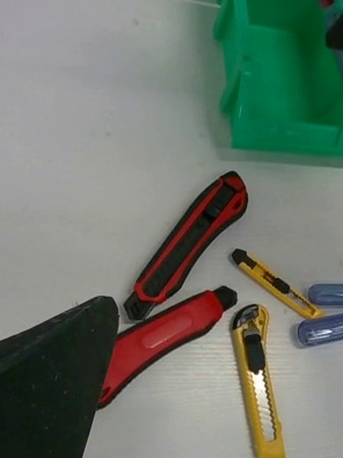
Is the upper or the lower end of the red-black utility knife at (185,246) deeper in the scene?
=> Upper.
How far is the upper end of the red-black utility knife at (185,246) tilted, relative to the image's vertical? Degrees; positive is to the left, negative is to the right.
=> -38
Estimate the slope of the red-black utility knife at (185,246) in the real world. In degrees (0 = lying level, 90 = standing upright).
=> 0°.
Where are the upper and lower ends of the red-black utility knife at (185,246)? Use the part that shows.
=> (240,177) and (129,318)
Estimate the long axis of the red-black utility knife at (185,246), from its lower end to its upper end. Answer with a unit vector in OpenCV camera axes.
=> [0.59, -0.72, 0.37]
